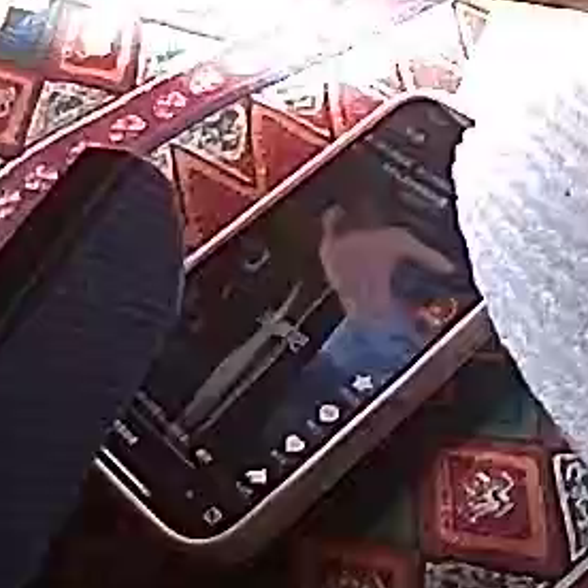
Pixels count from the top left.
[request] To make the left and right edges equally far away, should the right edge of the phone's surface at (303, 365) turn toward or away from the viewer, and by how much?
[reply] Turn it away from the viewer by 12°.
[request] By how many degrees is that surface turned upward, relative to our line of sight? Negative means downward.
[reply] 33
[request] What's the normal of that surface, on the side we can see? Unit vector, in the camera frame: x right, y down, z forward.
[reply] [-0.18, -0.58, -0.79]
